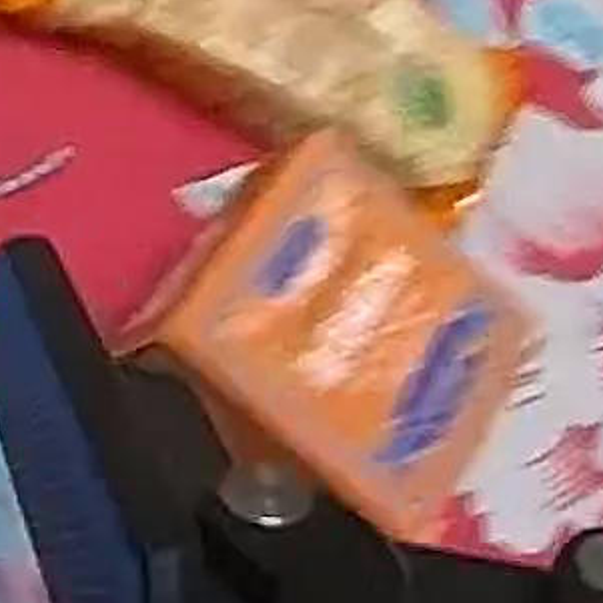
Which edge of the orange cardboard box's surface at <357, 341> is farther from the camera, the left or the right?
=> The right edge
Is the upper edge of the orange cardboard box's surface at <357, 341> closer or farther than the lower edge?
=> Farther
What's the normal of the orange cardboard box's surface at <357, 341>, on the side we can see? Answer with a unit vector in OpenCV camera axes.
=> x=0.48, y=-0.39, z=-0.78
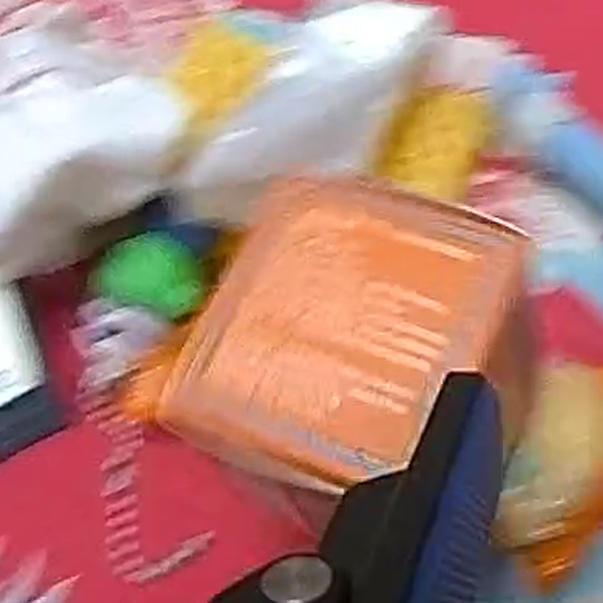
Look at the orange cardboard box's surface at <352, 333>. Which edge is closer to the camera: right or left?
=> The right edge
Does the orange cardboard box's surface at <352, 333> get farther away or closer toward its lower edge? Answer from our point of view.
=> Closer
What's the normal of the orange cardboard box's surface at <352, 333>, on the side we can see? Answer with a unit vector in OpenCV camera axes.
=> x=-0.29, y=-0.42, z=-0.86
